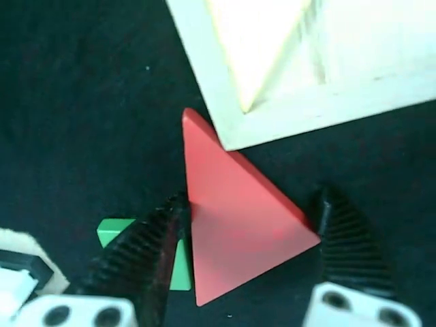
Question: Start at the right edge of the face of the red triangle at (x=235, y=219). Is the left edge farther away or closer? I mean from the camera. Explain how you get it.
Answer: Normal (right, down, forward): (-0.18, 0.51, -0.84)
Result: Farther away

